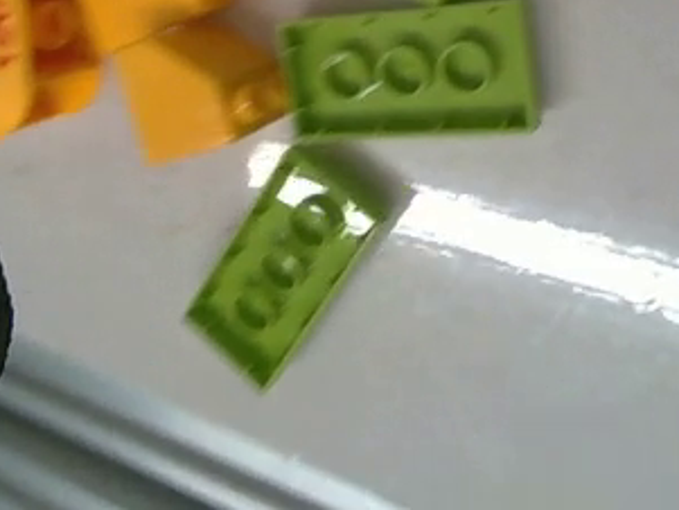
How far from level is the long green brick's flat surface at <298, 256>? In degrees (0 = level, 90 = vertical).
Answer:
5 degrees
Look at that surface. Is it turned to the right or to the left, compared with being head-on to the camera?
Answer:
to the left
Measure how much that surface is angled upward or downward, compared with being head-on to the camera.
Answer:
21 degrees downward
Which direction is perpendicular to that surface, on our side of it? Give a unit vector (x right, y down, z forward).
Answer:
(-0.48, 0.31, -0.82)
